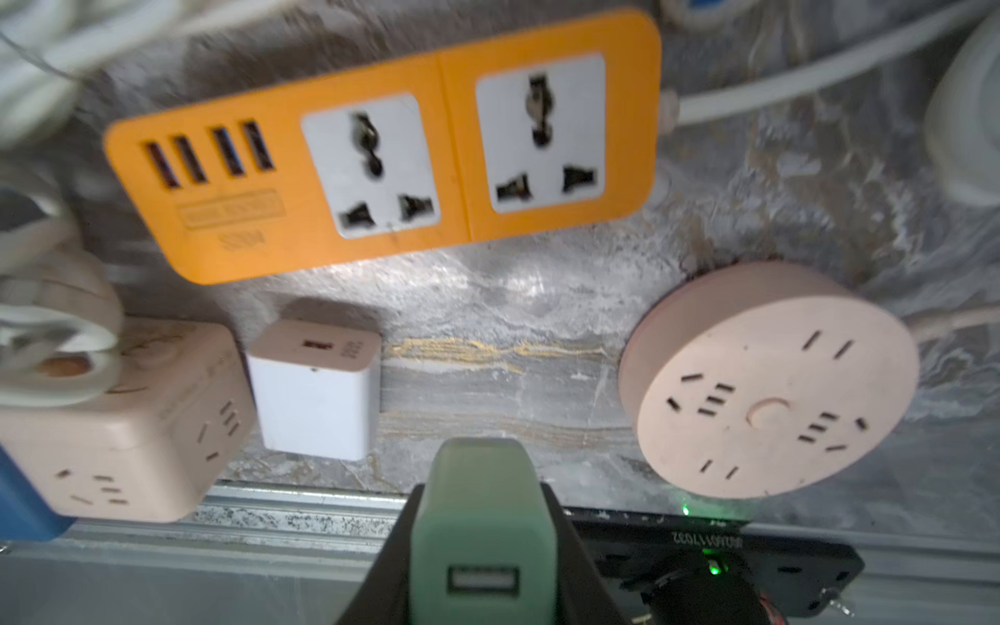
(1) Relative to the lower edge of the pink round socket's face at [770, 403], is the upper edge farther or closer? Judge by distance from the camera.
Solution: Closer
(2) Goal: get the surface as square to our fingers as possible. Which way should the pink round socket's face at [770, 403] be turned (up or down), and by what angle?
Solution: Turn it up by 2°
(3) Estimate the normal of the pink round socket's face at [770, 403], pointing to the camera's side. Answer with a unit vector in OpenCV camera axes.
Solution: x=-0.03, y=0.49, z=-0.87
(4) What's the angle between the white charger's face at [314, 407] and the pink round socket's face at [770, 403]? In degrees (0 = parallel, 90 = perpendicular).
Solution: 3°
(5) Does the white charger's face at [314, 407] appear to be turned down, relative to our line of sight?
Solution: Yes
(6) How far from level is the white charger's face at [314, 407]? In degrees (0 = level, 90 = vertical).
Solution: 1°
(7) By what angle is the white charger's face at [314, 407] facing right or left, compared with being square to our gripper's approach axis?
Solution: Left by 1°
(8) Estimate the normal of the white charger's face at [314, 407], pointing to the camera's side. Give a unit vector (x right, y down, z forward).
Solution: x=0.01, y=0.45, z=-0.89
